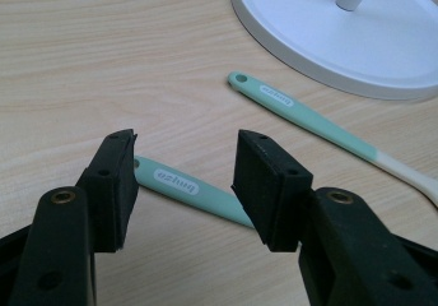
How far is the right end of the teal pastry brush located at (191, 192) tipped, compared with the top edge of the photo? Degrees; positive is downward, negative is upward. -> 25
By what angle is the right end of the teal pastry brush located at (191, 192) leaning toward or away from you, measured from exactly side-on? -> away by 3°
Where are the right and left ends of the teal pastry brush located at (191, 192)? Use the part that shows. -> (256, 221) and (131, 164)
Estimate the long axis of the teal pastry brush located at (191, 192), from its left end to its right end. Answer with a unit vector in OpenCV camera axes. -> [0.91, 0.41, 0.08]
